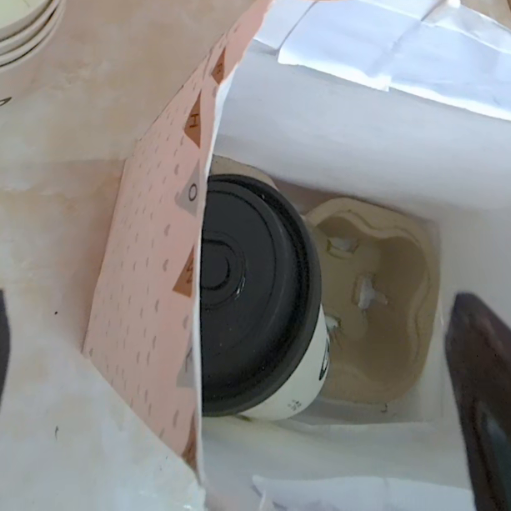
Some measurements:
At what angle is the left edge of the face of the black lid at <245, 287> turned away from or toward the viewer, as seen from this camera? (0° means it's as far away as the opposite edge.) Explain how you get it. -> Normal (right, down, forward): x=0.35, y=0.04, z=-0.93
Result: Toward by 20 degrees
